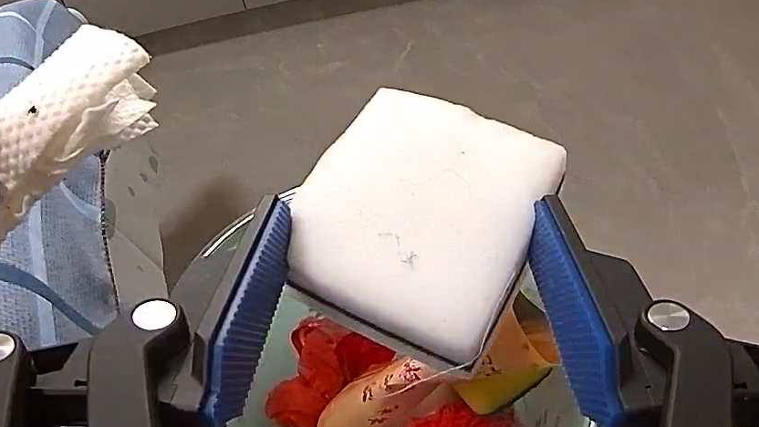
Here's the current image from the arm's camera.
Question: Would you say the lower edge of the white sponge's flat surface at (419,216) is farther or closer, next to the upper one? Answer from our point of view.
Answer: closer

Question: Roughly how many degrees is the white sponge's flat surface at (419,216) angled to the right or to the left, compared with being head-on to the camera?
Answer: 6° to the left

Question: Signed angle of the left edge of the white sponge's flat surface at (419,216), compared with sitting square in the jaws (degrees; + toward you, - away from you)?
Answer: -6

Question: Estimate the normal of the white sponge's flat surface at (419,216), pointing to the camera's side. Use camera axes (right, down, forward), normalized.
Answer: [-0.14, -0.48, -0.87]

